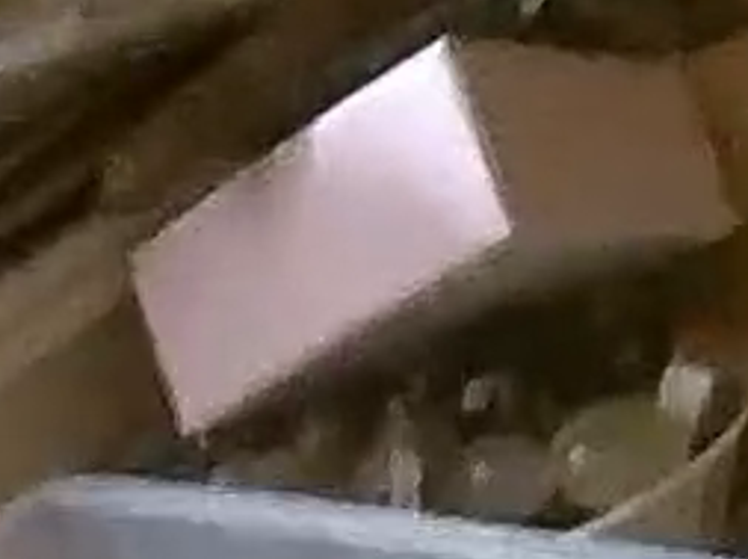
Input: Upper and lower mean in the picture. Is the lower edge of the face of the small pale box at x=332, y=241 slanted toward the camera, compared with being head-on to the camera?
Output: No
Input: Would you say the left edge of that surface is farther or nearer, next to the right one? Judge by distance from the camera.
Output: Farther
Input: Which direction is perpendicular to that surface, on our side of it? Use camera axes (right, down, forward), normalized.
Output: (-0.58, 0.14, -0.80)
